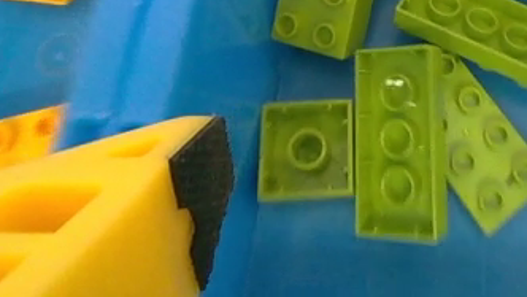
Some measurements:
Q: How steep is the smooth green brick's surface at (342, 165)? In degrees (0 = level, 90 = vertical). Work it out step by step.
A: Normal (right, down, forward): (-0.14, -0.04, -0.99)
Up: (-0.15, -0.15, -0.98)
Result: 7°
